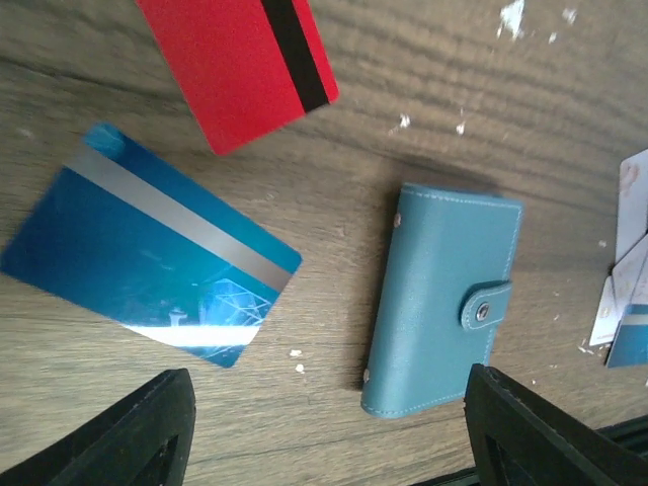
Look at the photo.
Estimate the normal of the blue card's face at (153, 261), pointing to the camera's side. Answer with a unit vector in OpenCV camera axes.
x=0.46, y=0.22, z=-0.86
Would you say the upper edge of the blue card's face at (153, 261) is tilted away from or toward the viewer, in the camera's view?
toward the viewer
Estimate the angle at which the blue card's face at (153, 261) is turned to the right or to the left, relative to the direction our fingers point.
29 deg to the right
